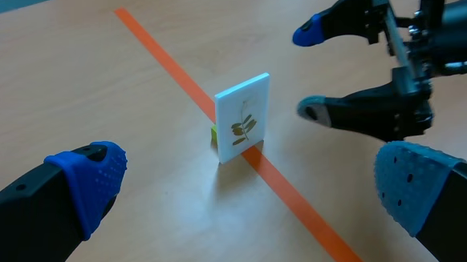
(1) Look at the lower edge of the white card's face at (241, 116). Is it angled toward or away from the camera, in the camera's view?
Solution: Away
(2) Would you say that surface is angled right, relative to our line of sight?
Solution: Yep
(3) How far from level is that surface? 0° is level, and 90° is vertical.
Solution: 83°
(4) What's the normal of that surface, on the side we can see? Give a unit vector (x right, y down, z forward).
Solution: x=0.58, y=0.58, z=-0.57
